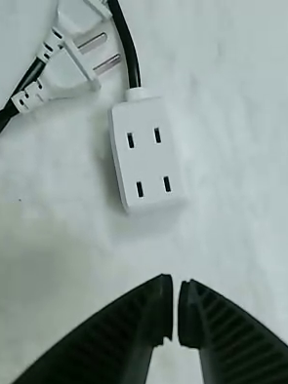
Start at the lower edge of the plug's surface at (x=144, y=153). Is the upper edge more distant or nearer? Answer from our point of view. more distant
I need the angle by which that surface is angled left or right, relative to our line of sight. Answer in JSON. {"direction": "left", "degrees": 5}
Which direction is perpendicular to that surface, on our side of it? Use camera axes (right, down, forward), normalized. [-0.09, -0.19, -0.98]
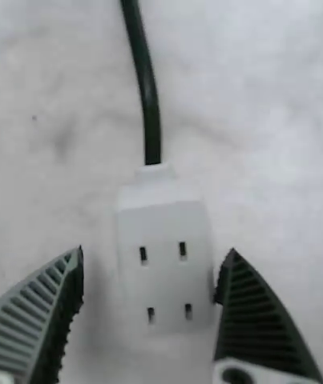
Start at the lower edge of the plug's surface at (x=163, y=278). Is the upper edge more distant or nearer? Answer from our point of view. nearer
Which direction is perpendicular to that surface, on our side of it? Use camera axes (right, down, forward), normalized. [0.09, 0.24, -0.97]
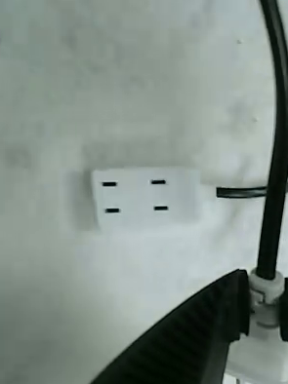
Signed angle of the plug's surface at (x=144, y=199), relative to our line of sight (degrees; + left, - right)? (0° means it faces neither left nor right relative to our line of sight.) 11
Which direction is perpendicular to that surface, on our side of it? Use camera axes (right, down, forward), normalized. [-0.20, 0.01, -0.98]
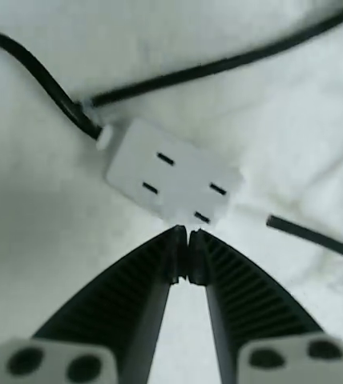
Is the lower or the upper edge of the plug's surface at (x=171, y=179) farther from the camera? lower
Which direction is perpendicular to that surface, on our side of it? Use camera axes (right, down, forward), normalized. [-0.04, 0.19, -0.98]
